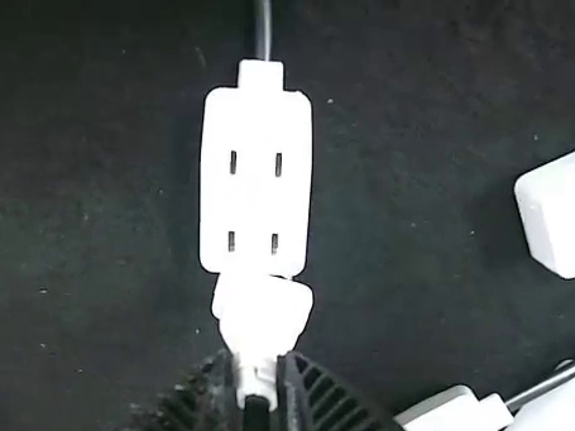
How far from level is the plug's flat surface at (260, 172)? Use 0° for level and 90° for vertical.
22°.
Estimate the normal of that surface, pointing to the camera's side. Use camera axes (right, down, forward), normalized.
(0.05, -0.06, -1.00)
